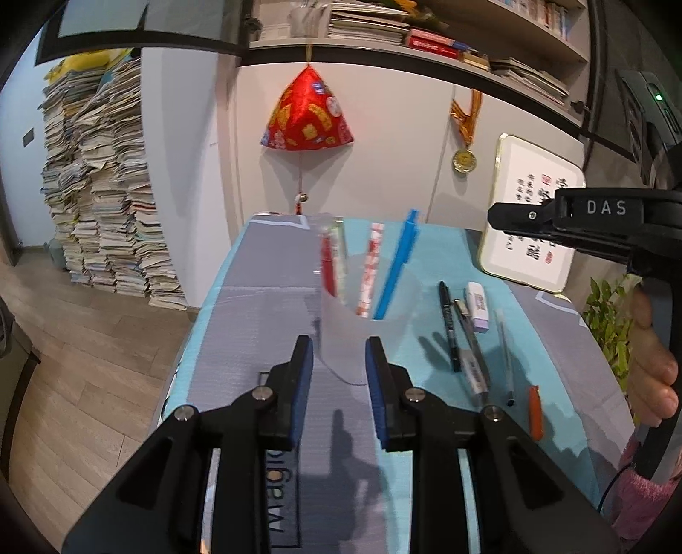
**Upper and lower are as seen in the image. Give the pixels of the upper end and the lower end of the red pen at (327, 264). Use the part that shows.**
(325, 232) and (329, 297)

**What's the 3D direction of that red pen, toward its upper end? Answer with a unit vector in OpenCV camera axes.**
(-0.03, -0.82, -0.57)

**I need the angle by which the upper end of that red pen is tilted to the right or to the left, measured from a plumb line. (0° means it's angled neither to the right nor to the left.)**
To the left by 7°

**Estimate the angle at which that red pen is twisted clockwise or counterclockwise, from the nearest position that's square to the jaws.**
Counterclockwise by 3°

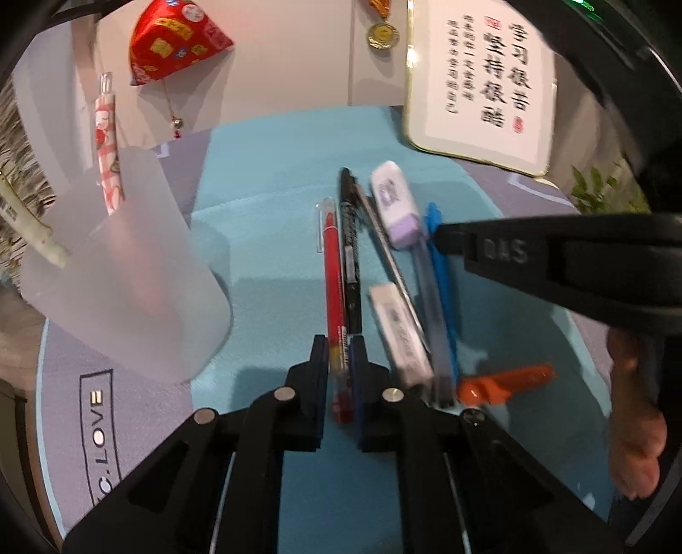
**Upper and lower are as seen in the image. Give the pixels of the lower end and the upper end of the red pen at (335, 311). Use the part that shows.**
(344, 422) and (327, 198)

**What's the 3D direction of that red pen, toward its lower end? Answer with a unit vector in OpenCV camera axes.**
(0.08, 0.83, -0.55)

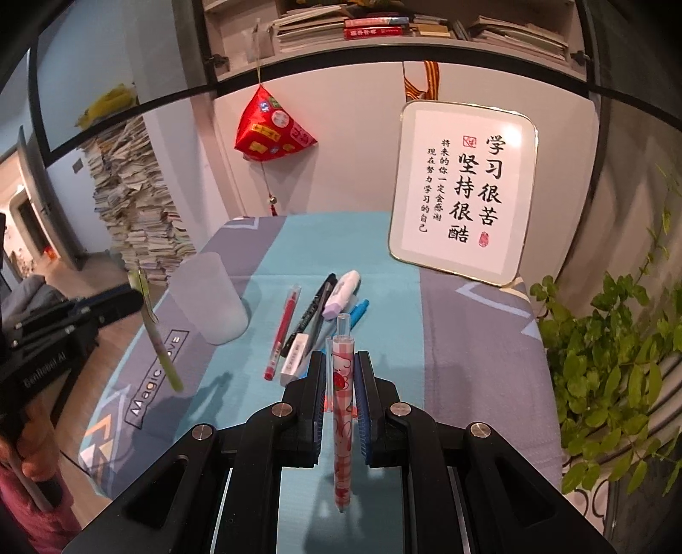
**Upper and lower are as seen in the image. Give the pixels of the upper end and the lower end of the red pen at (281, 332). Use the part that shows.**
(296, 285) and (267, 380)

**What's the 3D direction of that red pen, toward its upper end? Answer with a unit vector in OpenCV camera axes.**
(0.12, -0.68, 0.73)

